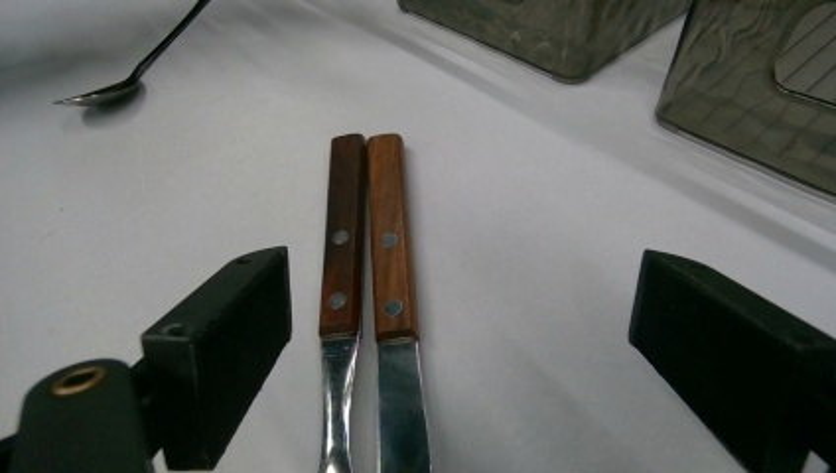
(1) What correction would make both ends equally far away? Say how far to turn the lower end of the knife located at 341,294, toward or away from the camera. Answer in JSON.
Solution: {"turn": "away", "degrees": 31}
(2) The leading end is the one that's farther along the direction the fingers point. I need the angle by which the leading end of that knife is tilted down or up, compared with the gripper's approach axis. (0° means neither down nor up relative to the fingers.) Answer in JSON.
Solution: {"direction": "up", "degrees": 38}
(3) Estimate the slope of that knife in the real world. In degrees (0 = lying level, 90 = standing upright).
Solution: 5°
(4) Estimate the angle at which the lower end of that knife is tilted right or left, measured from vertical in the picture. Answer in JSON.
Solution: {"direction": "left", "degrees": 3}
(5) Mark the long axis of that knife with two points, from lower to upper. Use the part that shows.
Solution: 333,472 and 349,134
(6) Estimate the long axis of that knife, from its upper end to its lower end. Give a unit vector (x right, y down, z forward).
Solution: x=0.06, y=0.83, z=-0.56
